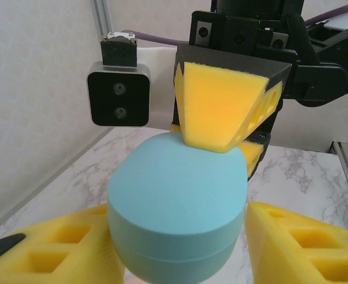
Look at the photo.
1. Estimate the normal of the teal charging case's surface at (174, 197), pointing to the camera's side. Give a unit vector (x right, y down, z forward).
(0.04, -0.84, -0.54)
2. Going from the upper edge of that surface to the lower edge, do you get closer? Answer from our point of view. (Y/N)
Y
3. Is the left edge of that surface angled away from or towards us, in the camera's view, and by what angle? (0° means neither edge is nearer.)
3 degrees towards us
